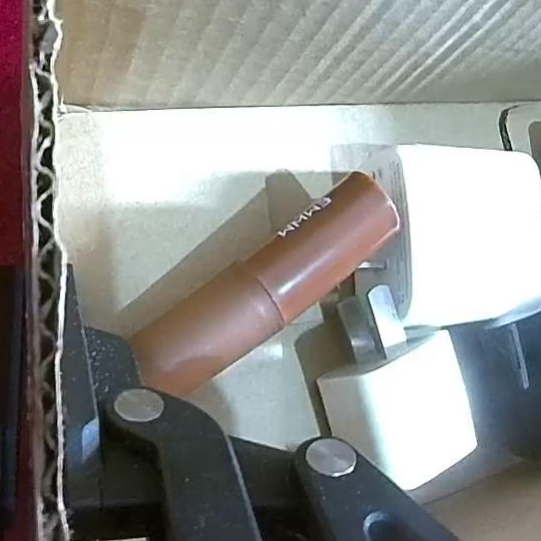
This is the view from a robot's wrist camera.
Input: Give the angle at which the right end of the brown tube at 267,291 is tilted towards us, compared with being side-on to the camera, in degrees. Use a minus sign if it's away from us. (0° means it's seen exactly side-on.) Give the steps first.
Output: Ends: right 386,194; left 142,378
Axis, left to right (right, down, forward): x=0.79, y=-0.58, z=0.18
Result: -10
